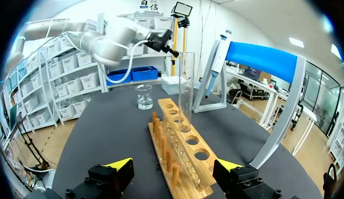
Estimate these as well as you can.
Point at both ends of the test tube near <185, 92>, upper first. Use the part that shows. <186, 52> and <184, 132>
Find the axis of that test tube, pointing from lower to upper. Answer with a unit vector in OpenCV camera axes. (-0.02, -0.92, -0.39)
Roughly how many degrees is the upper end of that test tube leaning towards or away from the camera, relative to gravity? 0 deg
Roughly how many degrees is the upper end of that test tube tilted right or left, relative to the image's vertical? Right by 2 deg
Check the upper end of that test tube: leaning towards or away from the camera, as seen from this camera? Towards
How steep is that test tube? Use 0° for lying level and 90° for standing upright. 88 deg
